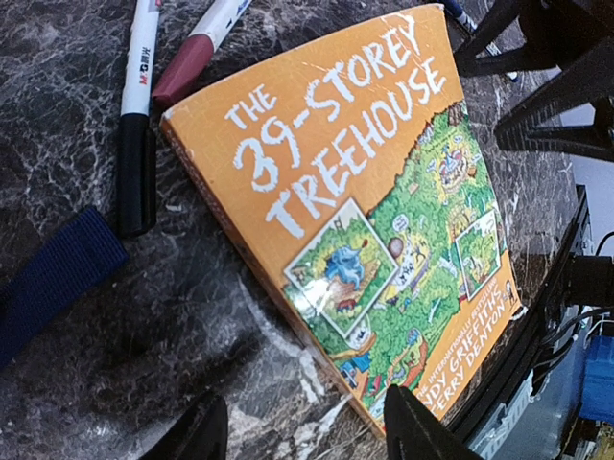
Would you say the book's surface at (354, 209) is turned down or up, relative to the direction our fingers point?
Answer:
Up.
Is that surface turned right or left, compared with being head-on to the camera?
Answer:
Right.
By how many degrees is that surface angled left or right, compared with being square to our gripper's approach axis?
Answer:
Right by 30°.
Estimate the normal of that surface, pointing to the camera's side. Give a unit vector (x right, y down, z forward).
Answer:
x=0.48, y=0.03, z=-0.88
